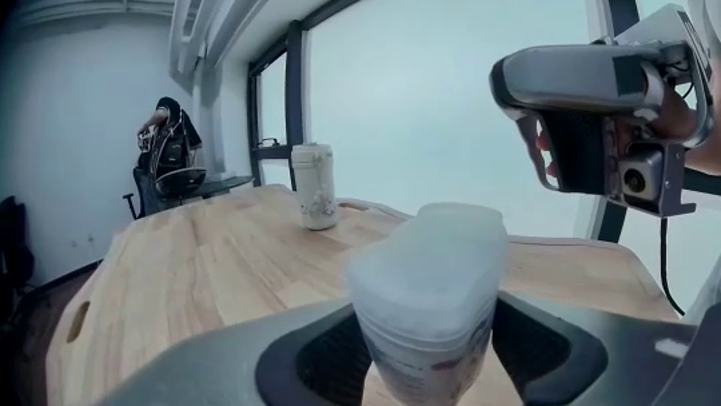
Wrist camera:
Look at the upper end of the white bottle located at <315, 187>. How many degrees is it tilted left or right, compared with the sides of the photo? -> left by 9 degrees
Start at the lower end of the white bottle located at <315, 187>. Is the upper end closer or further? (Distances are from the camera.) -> closer
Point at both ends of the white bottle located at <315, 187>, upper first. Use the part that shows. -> <310, 143> and <323, 229>
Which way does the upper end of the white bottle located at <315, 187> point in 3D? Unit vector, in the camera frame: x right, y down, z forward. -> x=-0.11, y=-0.94, z=-0.31
